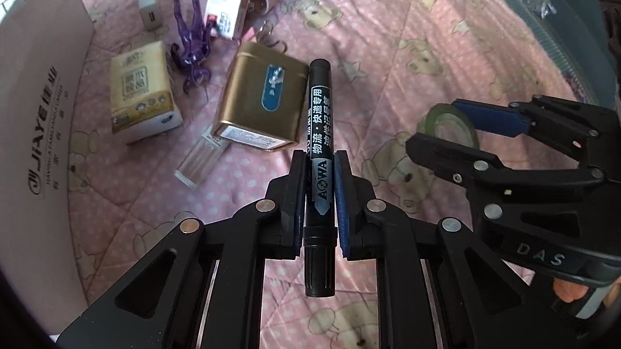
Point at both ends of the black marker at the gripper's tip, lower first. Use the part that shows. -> [319, 297] and [320, 59]
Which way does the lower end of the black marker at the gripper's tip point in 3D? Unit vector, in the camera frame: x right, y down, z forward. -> (-0.02, 0.95, -0.31)
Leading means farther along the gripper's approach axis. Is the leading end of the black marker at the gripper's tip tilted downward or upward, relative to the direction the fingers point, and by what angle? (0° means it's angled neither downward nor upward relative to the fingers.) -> 38 degrees upward.
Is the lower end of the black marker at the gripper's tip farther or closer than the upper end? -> Closer.
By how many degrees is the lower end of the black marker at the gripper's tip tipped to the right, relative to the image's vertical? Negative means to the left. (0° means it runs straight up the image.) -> 0
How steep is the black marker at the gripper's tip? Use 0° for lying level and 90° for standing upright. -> 4 degrees.
